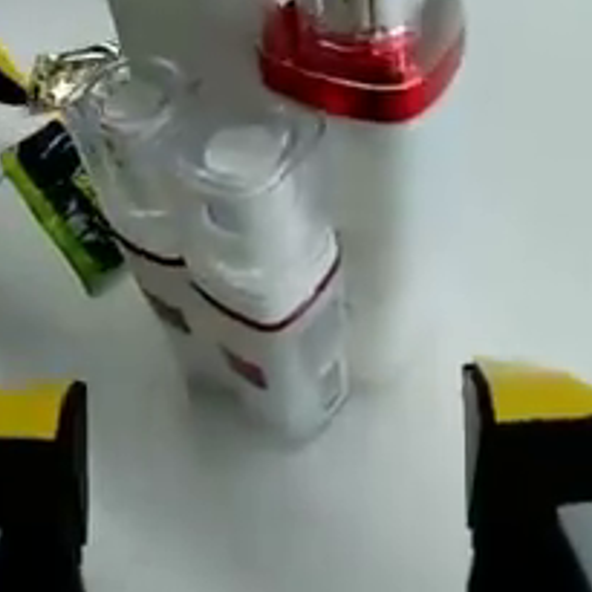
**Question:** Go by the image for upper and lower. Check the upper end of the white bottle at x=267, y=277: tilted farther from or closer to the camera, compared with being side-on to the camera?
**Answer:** Closer

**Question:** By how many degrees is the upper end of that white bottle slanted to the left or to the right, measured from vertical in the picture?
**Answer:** Left by 11°

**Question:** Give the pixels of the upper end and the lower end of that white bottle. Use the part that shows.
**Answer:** x=235, y=111 and x=301, y=441

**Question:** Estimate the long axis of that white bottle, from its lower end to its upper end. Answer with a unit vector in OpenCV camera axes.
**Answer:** (-0.09, -0.61, -0.79)

